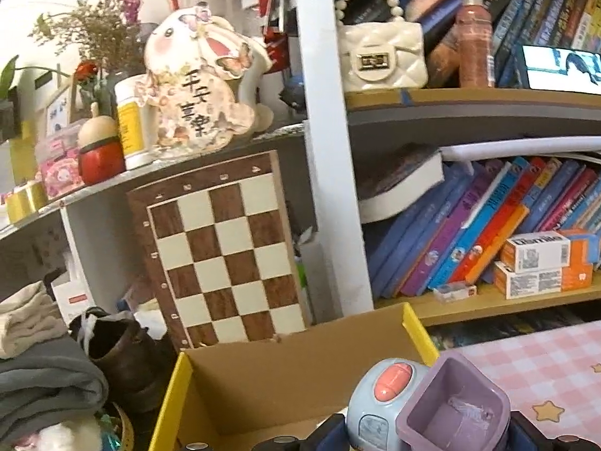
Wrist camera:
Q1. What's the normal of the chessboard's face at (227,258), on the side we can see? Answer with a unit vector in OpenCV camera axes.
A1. [-0.06, 0.23, -0.97]

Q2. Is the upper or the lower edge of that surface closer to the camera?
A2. upper

